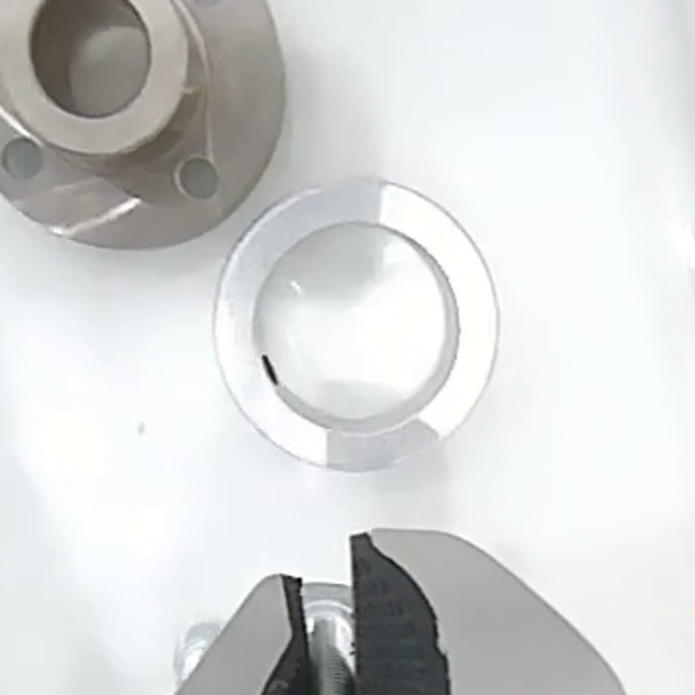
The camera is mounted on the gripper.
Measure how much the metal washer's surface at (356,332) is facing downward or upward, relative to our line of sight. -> 4 degrees downward
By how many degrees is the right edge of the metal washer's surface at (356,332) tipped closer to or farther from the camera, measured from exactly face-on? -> 0 degrees
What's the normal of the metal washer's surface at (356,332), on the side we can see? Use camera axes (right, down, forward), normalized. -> x=0.00, y=0.09, z=-1.00
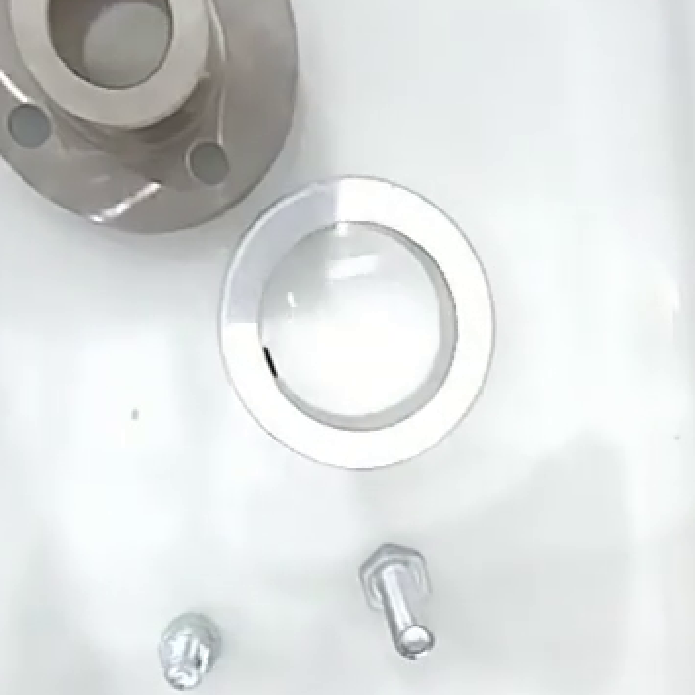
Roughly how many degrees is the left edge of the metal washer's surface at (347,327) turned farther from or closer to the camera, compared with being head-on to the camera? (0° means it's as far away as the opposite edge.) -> 2 degrees closer to the camera
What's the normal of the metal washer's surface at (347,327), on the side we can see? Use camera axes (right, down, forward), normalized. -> x=0.04, y=0.06, z=-1.00
